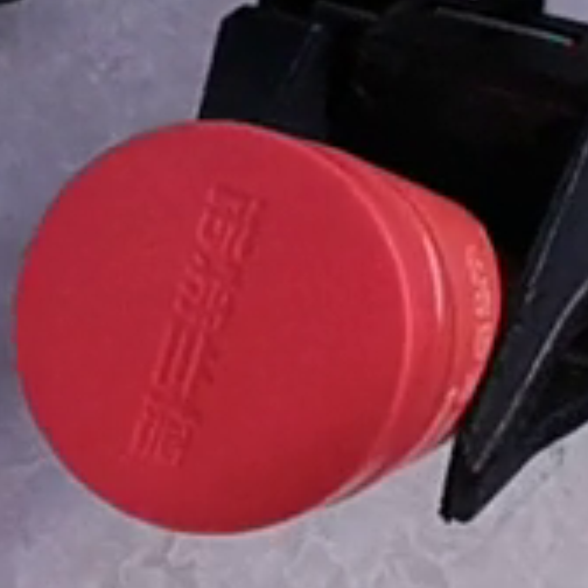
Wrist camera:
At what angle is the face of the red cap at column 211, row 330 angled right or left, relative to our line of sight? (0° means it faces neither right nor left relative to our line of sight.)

left by 23 degrees

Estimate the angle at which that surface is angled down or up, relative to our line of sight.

down by 6 degrees

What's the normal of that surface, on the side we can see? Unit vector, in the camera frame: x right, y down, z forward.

(-0.32, 0.07, -0.94)

